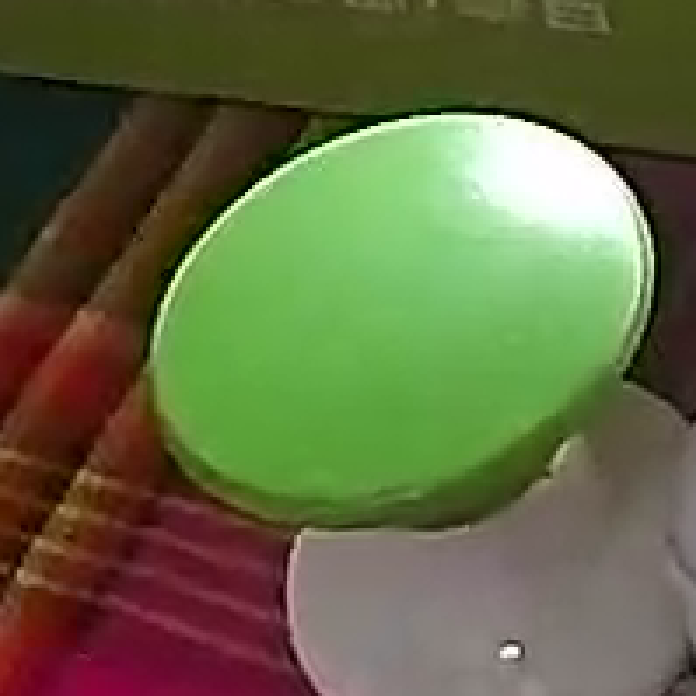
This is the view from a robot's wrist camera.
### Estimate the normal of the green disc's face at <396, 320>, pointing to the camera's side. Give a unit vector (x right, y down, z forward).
(-0.31, -0.65, -0.70)

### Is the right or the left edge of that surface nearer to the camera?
The right edge

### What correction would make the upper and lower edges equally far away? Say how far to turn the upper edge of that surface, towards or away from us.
Turn it 43 degrees towards us

